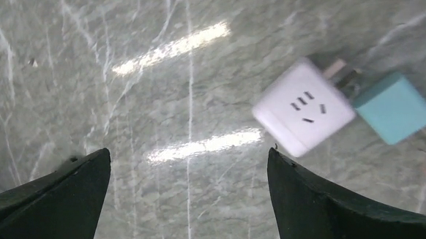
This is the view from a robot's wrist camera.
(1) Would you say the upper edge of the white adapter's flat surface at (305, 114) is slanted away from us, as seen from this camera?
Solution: No.
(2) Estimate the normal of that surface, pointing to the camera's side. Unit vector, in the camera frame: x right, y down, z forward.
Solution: [-0.26, 0.28, -0.92]
